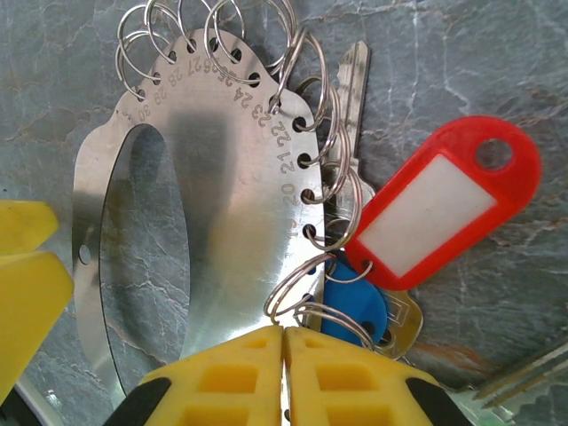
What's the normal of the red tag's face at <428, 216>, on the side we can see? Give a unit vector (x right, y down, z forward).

(-0.56, 0.20, -0.80)

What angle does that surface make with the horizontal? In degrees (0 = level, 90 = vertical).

2°

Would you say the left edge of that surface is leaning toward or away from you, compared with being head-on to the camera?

away

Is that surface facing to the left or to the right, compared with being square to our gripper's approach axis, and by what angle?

left by 34°

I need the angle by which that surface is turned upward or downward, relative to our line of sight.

down by 12°

